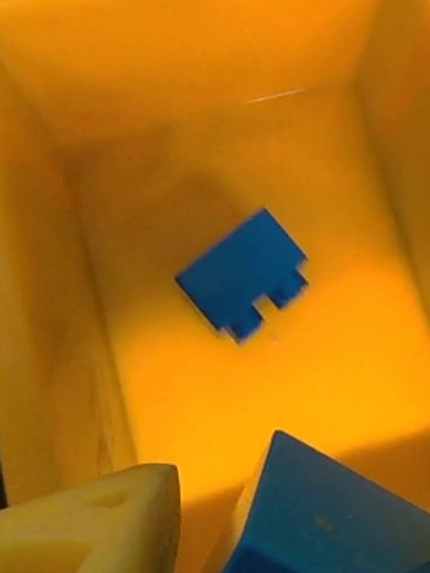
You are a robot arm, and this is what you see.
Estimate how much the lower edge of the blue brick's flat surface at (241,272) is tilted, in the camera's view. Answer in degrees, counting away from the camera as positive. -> -6
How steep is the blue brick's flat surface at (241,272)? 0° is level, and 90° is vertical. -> 5 deg
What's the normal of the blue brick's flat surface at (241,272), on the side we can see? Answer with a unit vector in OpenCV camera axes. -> x=-0.09, y=-0.08, z=-0.99
